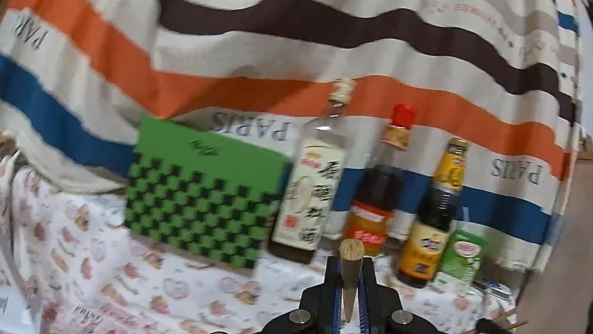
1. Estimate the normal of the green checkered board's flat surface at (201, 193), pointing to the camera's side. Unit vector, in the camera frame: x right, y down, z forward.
x=0.09, y=0.10, z=-0.99
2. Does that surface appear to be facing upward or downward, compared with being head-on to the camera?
Downward.
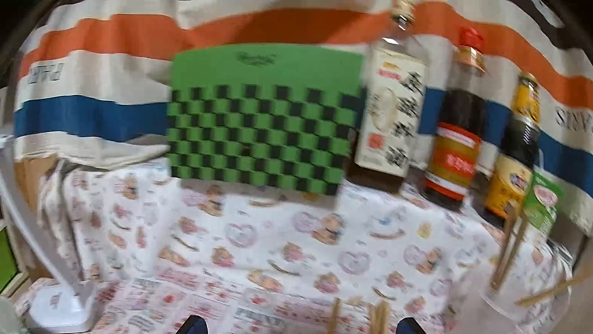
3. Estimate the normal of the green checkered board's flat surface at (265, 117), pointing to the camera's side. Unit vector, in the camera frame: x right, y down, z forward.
x=-0.12, y=0.23, z=-0.97
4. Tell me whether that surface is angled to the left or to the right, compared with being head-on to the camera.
To the left.
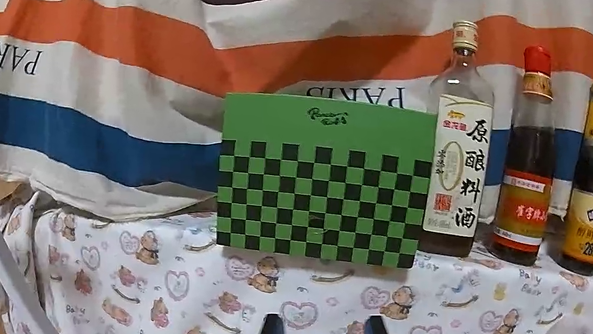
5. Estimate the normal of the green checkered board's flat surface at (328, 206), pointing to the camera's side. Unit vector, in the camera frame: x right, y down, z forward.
x=-0.13, y=0.08, z=-0.99
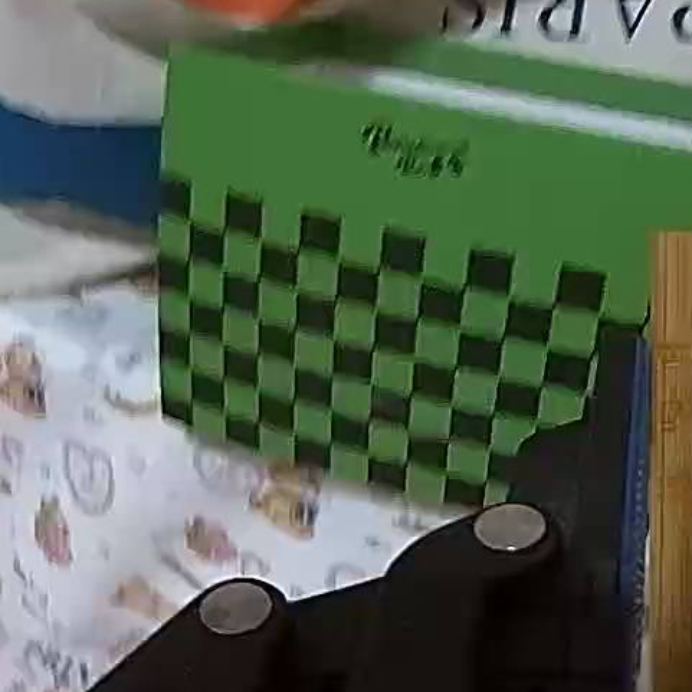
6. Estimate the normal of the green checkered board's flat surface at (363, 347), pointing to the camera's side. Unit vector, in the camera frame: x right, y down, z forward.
x=-0.35, y=0.42, z=-0.84
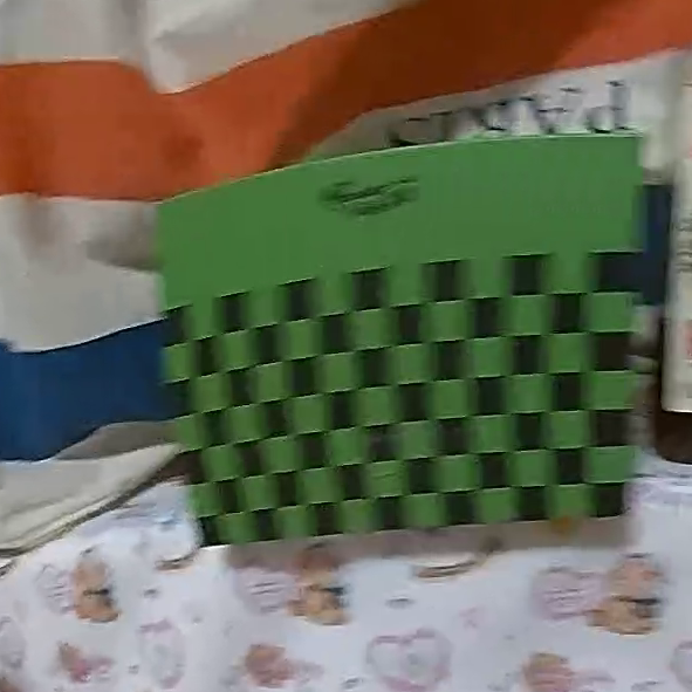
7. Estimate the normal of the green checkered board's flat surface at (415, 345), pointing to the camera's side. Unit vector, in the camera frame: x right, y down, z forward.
x=-0.32, y=0.18, z=-0.93
